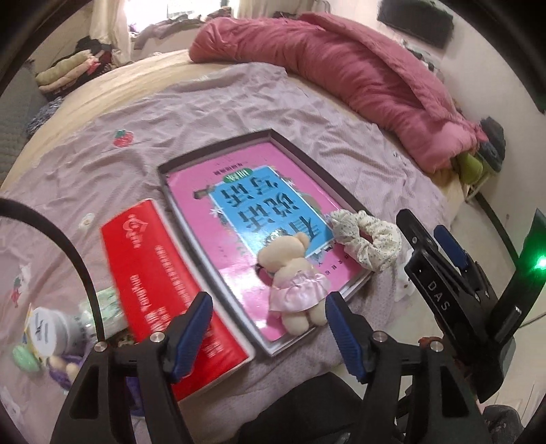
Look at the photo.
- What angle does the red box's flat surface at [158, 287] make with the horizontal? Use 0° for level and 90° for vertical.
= 3 degrees
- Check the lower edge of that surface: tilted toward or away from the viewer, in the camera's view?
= toward
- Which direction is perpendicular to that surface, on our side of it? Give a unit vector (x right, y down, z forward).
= [0.14, -0.58, -0.80]
